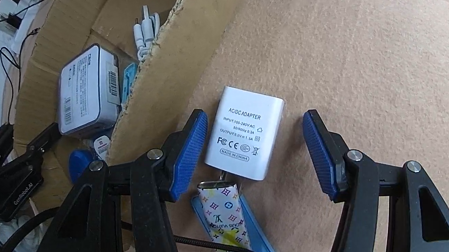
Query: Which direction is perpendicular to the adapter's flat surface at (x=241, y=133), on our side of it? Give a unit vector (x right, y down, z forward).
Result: [-0.30, 0.00, -0.96]
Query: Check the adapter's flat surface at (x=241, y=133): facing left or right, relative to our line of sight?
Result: left
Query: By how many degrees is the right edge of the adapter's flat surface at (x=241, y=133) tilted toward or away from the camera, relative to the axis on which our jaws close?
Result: toward the camera by 9°
